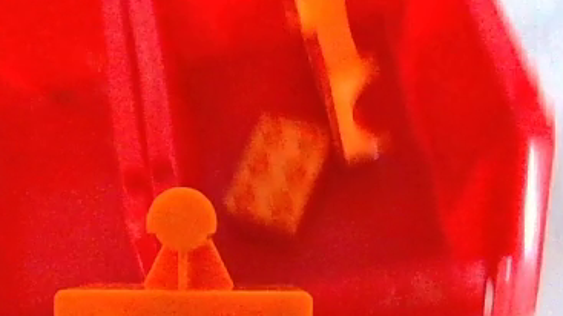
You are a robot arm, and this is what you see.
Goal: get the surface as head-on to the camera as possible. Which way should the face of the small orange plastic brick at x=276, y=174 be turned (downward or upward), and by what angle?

Turn it down by 21°

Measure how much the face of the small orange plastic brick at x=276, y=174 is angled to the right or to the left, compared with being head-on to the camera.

Right by 5°

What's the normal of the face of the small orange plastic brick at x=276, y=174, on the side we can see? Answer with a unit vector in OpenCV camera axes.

(0.09, -0.38, -0.92)

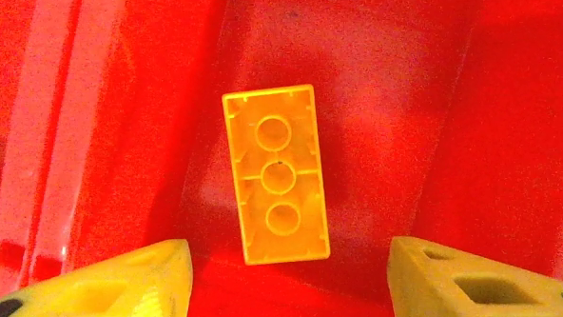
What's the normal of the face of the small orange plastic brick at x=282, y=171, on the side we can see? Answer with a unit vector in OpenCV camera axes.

(-0.06, 0.14, -0.99)

